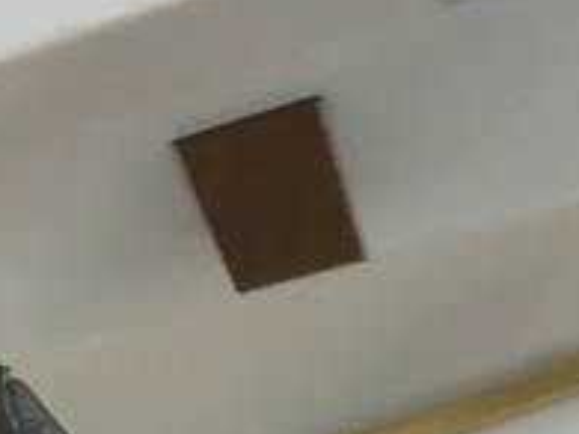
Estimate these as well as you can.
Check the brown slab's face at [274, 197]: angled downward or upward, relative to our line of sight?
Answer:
Downward.
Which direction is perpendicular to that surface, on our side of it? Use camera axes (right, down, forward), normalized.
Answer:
[0.18, 0.74, -0.65]
